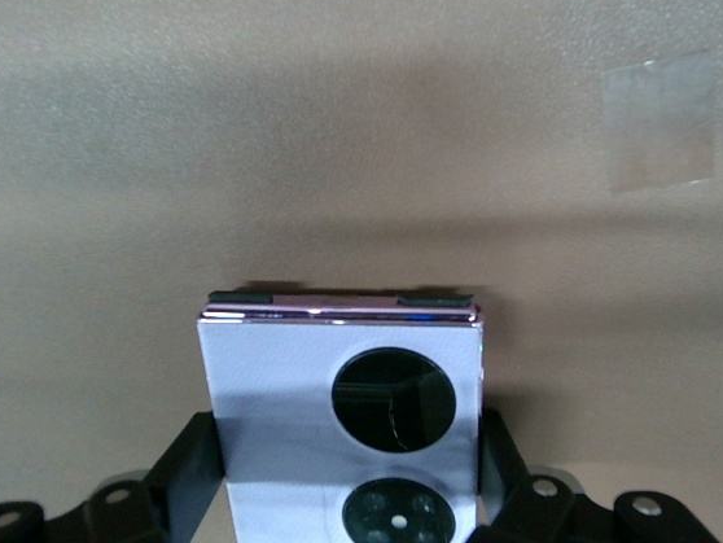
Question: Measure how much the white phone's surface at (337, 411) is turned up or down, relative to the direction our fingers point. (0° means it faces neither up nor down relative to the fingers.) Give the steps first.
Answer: Normal (right, down, forward): (-0.15, 0.36, -0.92)
Fingers: (0.04, -0.15, 0.99)
Result: 12 degrees down

